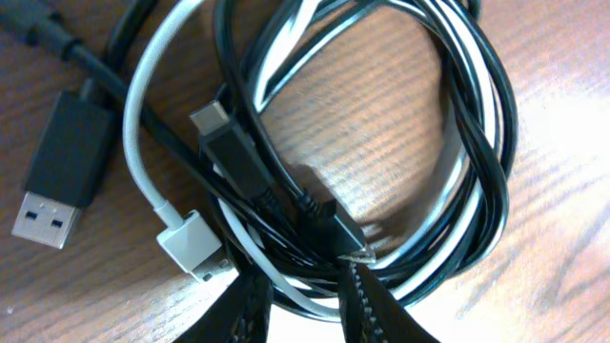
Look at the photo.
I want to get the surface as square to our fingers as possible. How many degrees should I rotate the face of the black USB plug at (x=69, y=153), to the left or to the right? turn it 17° to the left
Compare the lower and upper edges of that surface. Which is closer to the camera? the upper edge
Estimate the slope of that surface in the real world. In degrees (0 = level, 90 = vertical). 2°
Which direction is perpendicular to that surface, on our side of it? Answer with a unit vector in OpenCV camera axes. (0.28, 0.21, -0.94)
